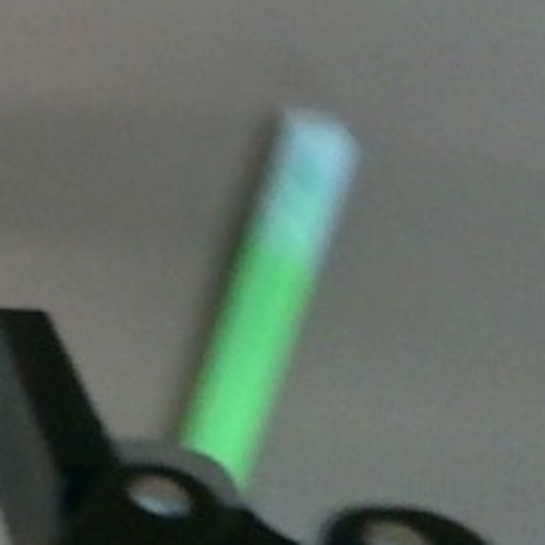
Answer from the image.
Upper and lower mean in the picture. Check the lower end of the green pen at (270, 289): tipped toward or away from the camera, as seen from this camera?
Away
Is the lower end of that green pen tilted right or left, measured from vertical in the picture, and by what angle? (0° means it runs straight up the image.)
18 deg left
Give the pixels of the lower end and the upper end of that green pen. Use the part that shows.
(210, 470) and (327, 115)
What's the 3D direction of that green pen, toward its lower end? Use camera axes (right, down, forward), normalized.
[-0.31, 0.86, 0.40]
